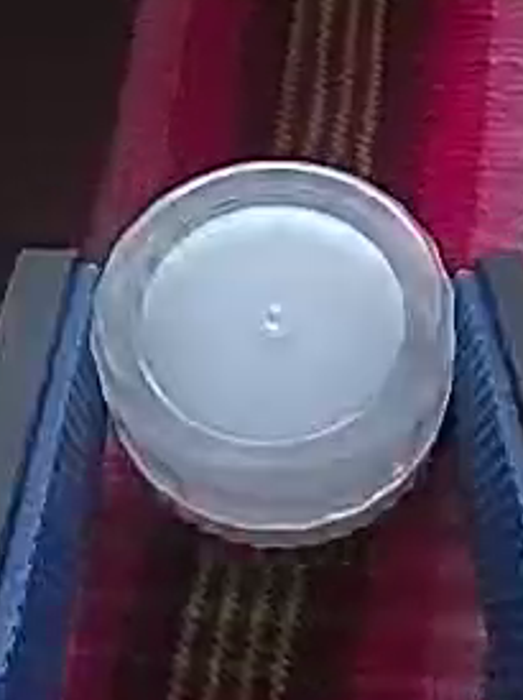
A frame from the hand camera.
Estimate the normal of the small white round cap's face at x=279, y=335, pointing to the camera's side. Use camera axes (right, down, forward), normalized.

[-0.07, -0.32, -0.95]

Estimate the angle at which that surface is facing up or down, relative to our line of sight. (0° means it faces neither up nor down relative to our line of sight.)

Up by 19°.

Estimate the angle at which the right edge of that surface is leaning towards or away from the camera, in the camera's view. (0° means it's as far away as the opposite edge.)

Towards the camera by 3°.

